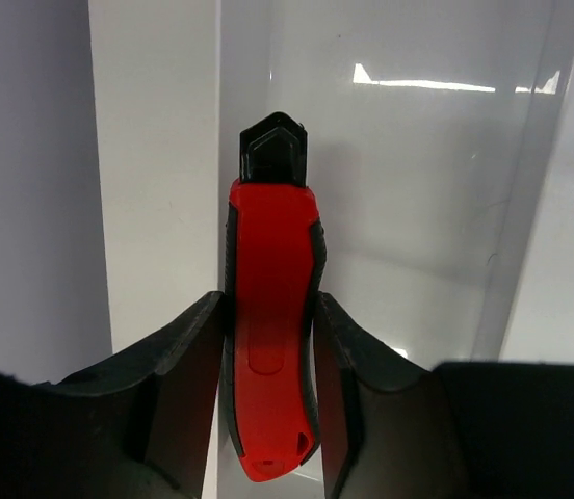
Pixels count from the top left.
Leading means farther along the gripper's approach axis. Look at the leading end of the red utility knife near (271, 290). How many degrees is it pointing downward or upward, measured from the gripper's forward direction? 55° up.
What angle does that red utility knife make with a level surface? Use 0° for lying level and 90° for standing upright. 2°.
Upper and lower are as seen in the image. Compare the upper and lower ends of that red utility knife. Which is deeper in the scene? Lower.
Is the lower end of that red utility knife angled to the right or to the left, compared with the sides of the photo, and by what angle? 1° left.
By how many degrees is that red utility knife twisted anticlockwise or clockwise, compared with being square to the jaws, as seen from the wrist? 1° clockwise.
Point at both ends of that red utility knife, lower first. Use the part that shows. (268, 480) and (274, 112)
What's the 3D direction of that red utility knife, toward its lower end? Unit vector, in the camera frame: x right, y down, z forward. (-0.03, 0.97, 0.24)
